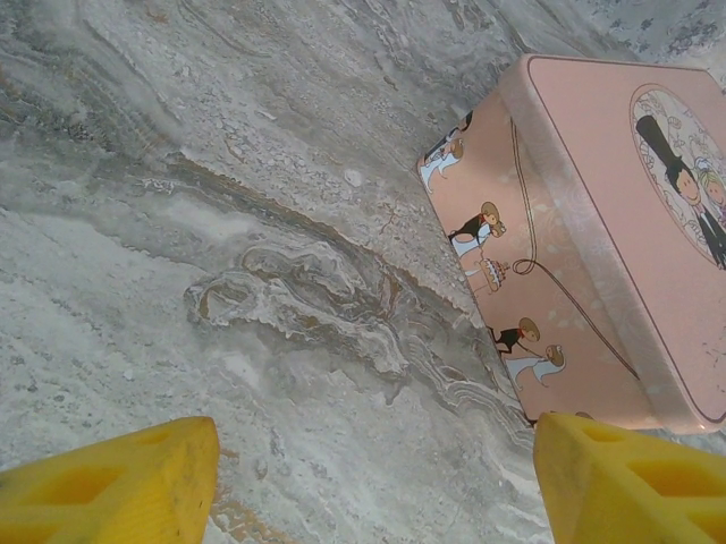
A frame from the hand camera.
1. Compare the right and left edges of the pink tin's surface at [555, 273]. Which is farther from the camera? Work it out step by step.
Normal (right, down, forward): x=-0.82, y=0.25, z=-0.51
Result: left
